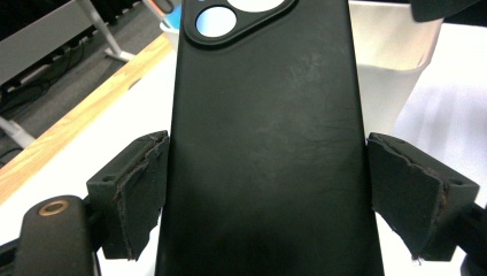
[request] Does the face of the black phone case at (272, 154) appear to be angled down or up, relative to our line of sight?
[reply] Up.
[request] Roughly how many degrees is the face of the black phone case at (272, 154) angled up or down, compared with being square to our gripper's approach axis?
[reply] 32° up.
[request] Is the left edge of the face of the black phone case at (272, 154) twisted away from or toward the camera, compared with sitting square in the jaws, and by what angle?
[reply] 4° away.
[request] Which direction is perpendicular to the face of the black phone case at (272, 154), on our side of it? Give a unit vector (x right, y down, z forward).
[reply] (-0.06, -0.25, -0.97)
